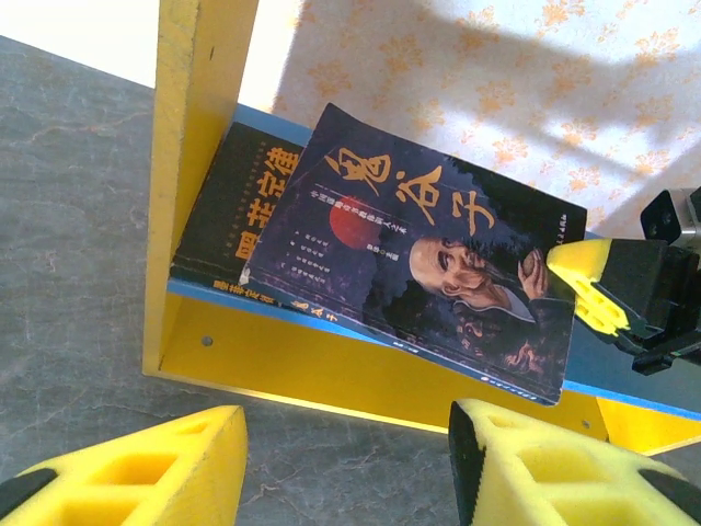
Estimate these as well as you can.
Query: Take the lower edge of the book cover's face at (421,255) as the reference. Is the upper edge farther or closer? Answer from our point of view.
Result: Farther
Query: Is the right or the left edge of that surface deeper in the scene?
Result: Right
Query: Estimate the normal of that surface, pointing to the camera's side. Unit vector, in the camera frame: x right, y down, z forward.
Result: [0.27, -0.40, -0.87]
